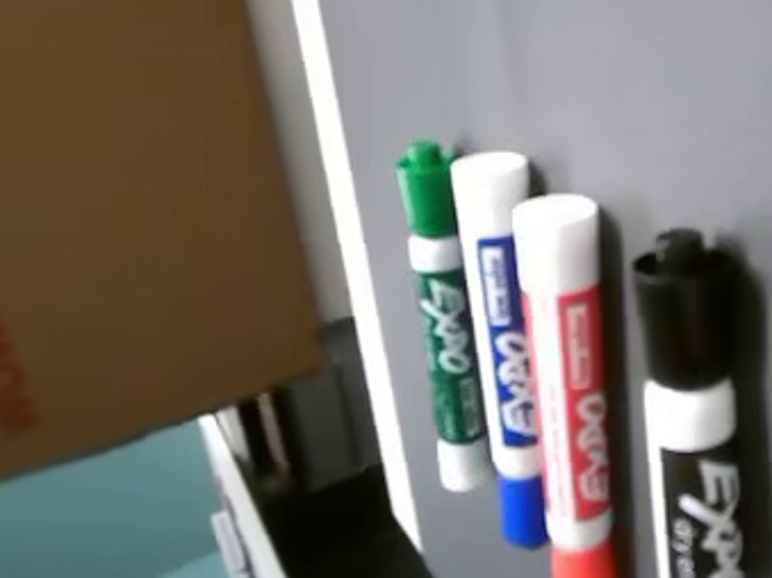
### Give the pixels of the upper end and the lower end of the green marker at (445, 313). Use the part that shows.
(422, 141) and (468, 490)

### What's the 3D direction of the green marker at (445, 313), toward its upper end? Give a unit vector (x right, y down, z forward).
(-0.15, -0.92, -0.37)

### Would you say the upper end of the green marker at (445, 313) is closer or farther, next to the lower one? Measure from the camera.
closer

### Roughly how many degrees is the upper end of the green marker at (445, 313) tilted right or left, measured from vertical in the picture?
8° left

